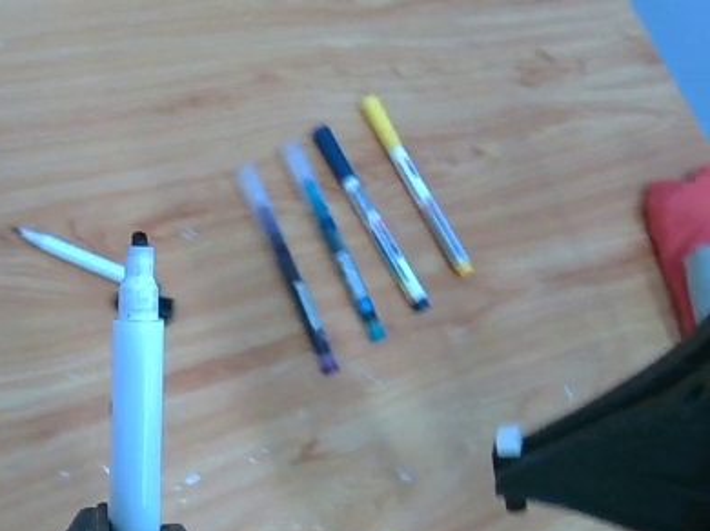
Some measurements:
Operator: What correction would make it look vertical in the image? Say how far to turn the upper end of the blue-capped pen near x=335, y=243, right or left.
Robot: turn it right by 25°
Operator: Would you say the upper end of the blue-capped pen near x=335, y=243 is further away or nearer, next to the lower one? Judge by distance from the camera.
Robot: further away
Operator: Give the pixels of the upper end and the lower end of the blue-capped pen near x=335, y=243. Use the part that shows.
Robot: x=289, y=143 and x=379, y=340
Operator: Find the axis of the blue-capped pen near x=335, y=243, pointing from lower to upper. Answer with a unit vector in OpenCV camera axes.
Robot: [-0.42, -0.88, 0.23]
